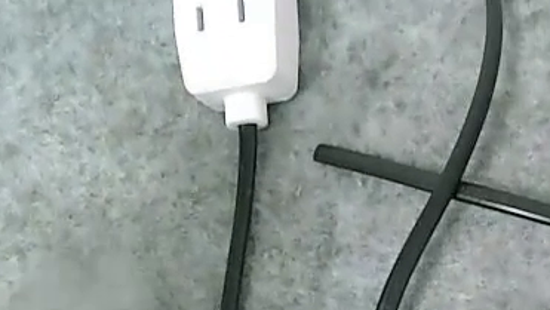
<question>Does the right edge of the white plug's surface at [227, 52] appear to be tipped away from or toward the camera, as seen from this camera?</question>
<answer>toward</answer>
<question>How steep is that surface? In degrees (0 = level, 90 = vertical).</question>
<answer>16°</answer>
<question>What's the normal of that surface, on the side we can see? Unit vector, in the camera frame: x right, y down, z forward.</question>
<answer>[-0.36, -0.04, -0.93]</answer>
